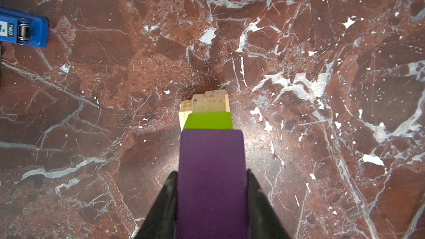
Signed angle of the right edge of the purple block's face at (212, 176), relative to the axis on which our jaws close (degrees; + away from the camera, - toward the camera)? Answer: -3
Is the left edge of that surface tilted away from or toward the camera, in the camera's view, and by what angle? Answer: away by 2 degrees
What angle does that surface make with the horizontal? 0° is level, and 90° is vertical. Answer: 36 degrees
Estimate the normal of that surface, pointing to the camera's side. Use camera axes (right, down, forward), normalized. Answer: [-0.03, -0.26, -0.96]
